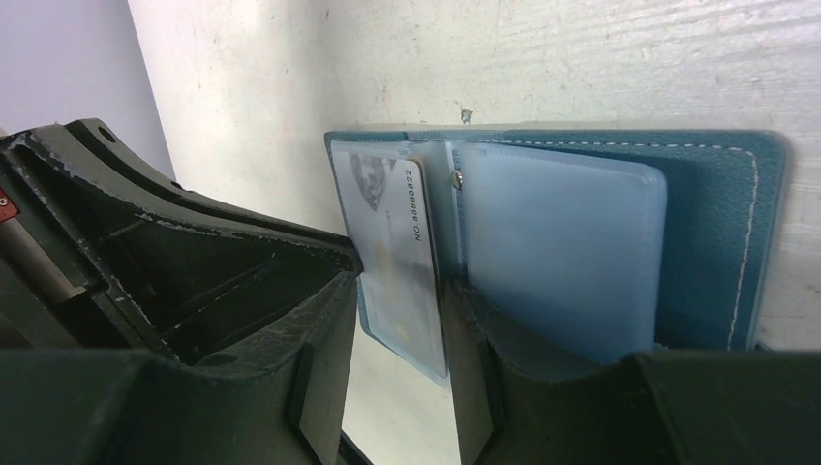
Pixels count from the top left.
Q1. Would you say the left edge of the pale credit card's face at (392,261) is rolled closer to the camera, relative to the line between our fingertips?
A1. No

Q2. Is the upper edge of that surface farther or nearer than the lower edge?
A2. Nearer

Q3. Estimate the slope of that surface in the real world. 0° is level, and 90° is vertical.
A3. 1°

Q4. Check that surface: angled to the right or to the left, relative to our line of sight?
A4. Left

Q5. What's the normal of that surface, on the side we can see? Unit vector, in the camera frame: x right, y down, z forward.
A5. x=-0.76, y=0.29, z=-0.58

